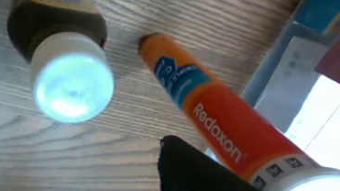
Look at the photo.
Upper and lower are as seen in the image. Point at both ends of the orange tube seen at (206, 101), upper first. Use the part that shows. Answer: (146, 35) and (285, 185)
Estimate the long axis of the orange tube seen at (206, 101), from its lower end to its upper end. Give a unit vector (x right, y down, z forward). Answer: [-0.40, -0.56, 0.73]
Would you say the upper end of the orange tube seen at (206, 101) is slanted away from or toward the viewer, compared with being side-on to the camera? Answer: Away from the viewer.
